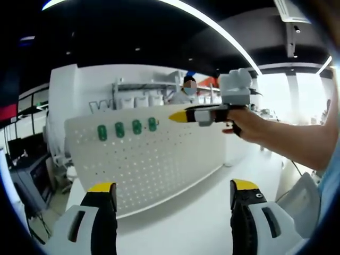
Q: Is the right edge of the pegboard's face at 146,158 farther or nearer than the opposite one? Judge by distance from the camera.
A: Farther.
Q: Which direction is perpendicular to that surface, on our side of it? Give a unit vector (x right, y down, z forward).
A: x=0.55, y=0.05, z=-0.83
